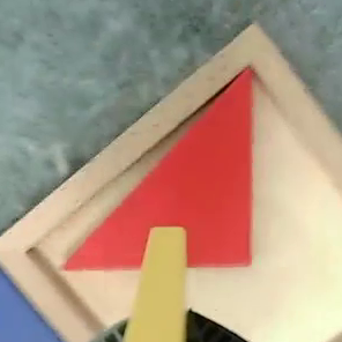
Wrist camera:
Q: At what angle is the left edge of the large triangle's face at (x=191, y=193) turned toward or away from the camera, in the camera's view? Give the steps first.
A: Normal (right, down, forward): x=-0.05, y=-0.03, z=-1.00
Result: away from the camera by 1 deg
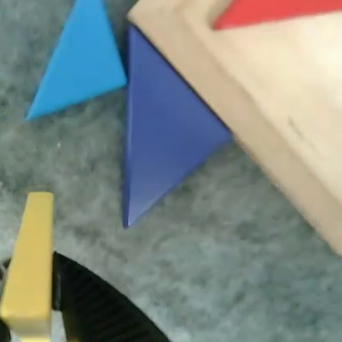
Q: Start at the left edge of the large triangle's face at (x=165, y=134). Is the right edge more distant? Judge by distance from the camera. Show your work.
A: Normal (right, down, forward): x=0.23, y=0.26, z=-0.94
Result: yep
